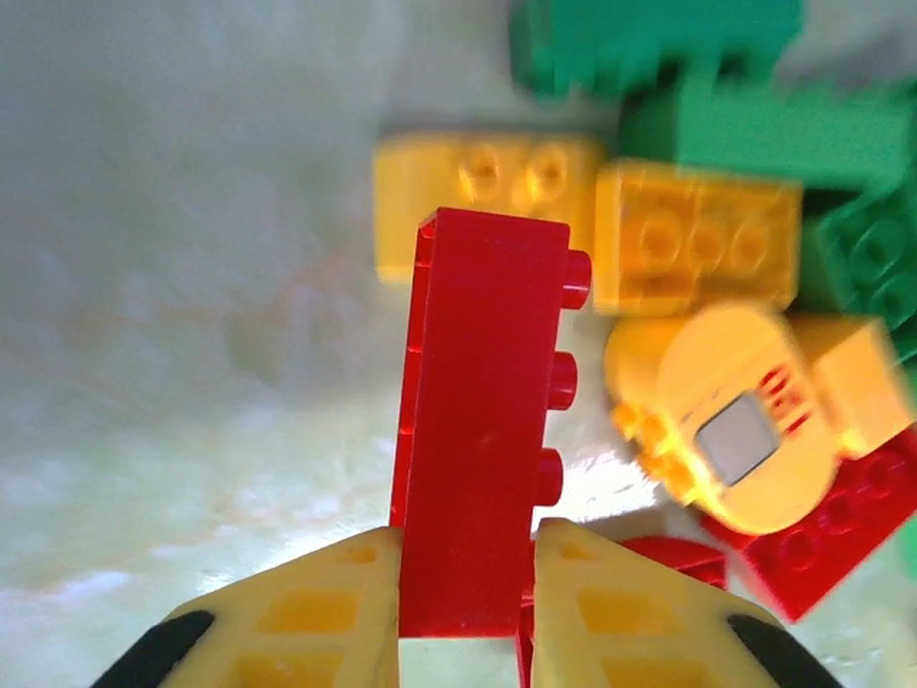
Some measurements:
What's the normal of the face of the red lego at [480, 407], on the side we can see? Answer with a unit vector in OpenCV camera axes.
(0.06, 0.08, -1.00)
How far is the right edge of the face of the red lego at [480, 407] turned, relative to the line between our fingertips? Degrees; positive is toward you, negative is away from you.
-4
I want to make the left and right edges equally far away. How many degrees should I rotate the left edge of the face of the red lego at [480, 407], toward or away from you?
turn it away from me by 6°
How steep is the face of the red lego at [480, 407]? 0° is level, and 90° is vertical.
7°
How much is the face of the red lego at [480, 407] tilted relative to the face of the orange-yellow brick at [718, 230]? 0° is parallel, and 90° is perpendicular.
20°
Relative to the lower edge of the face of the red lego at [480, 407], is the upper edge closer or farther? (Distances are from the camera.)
closer
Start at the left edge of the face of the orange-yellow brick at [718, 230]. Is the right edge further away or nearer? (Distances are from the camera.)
further away
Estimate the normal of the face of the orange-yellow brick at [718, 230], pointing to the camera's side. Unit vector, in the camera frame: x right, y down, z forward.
(0.39, 0.16, -0.91)
